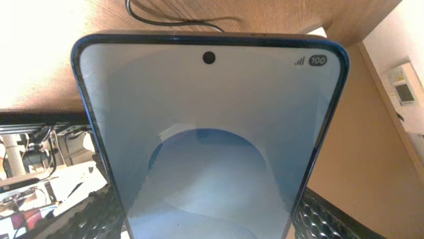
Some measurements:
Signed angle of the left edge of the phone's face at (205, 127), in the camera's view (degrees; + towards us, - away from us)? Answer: -1
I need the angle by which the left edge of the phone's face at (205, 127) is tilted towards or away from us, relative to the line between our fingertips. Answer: Towards by 1 deg.
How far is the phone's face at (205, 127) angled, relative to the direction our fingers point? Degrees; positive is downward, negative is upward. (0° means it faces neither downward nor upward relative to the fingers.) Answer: 3
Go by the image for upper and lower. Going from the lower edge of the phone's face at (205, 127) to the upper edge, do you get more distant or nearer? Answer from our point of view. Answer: Nearer.
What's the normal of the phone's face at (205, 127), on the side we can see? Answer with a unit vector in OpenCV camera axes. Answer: [0.00, 0.48, -0.88]
